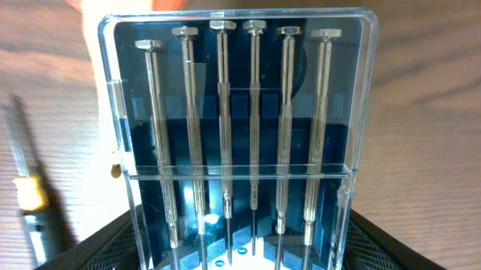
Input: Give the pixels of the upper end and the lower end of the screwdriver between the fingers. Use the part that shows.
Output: column 254, row 19 and column 253, row 254
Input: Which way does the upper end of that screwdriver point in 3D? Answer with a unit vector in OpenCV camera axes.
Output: x=-0.02, y=-0.94, z=-0.34
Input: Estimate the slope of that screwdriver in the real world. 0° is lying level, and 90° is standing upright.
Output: 4°
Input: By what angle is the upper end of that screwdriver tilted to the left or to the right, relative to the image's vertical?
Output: 0°
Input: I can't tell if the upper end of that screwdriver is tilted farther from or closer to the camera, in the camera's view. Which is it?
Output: Closer
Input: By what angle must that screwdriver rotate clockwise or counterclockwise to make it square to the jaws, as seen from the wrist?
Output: Turn it 1° CW
